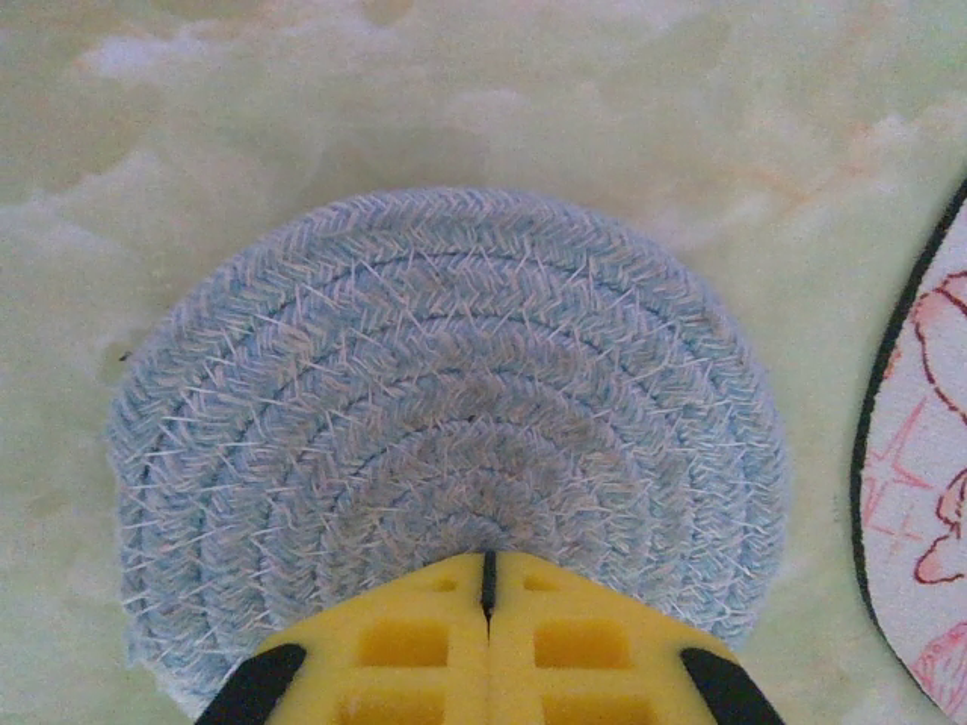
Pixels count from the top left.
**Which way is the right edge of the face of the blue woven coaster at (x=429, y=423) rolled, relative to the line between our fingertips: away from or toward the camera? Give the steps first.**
Normal (right, down, forward): [0.13, 0.26, -0.96]
Line between the fingertips: [1.00, 0.01, -0.02]
Result: Away from the camera

